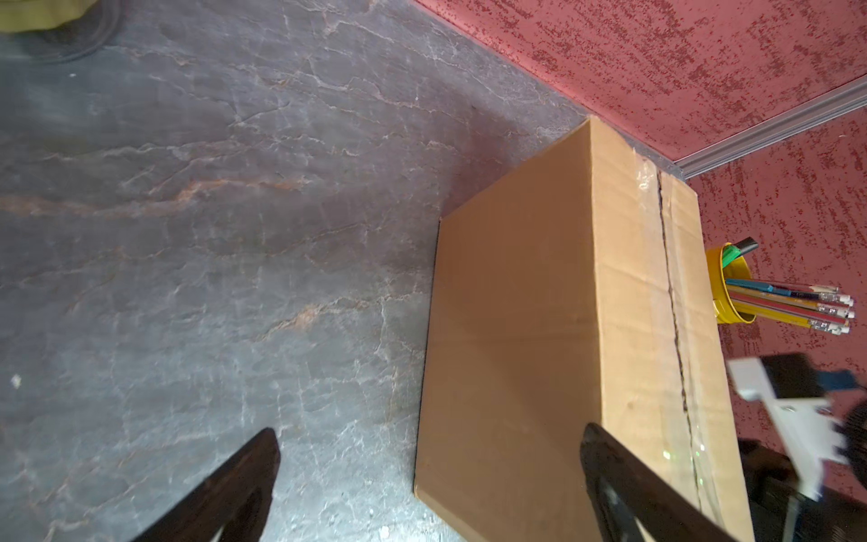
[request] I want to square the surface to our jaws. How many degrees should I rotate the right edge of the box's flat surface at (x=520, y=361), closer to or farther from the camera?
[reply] Turn it farther from the camera by 61°.
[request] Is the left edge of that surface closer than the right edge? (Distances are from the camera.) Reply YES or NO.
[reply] NO
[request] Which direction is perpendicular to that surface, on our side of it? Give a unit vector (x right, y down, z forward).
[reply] (-0.86, -0.24, -0.44)
